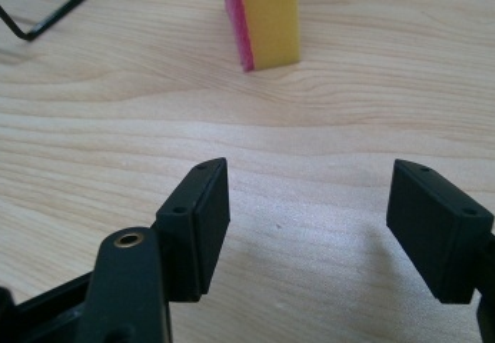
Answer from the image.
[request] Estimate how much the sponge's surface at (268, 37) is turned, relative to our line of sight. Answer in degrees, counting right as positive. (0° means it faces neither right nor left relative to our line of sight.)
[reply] 12
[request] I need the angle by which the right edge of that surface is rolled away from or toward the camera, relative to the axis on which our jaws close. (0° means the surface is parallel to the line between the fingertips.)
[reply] Away from the camera by 12 degrees.
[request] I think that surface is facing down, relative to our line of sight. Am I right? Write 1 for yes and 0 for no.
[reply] 1
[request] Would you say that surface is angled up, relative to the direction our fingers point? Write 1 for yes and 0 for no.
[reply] 0
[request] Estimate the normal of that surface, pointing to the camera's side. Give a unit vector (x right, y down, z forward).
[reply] x=0.15, y=0.80, z=-0.58
